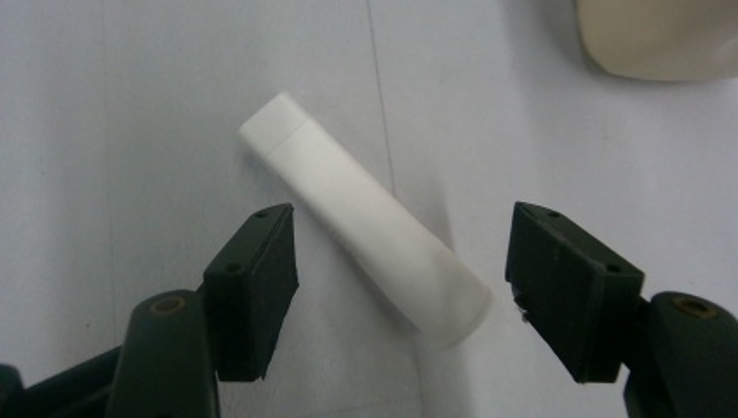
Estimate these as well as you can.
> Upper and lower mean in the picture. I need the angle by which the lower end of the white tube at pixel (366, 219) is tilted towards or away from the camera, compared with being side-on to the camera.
away from the camera by 1°
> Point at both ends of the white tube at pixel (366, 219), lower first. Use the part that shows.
(472, 331) and (260, 109)
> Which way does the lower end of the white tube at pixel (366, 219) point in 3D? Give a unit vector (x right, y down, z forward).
(0.69, 0.72, 0.00)
